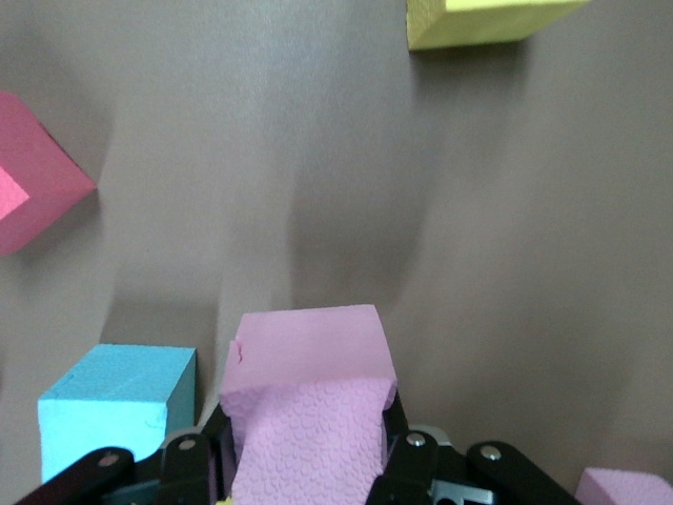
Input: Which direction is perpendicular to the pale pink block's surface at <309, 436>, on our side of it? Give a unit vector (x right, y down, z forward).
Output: [0.07, 0.15, -0.99]
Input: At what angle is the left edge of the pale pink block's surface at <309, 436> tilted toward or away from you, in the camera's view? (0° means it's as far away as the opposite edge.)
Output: 1 degree toward
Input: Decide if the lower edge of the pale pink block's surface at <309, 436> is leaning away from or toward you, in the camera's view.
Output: Away
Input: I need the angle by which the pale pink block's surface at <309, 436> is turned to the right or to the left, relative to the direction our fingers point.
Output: 4 degrees right
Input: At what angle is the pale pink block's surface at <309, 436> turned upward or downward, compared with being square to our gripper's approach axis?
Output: 2 degrees down
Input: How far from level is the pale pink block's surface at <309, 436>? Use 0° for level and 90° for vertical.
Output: 4 degrees
